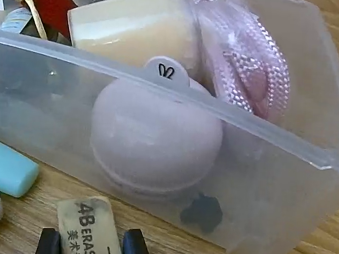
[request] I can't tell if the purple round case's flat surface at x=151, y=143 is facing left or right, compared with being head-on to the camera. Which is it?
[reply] left
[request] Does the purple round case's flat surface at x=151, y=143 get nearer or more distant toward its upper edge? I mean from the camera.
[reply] nearer
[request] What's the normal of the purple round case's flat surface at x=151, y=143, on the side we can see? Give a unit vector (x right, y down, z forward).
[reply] (-0.37, 0.66, -0.65)
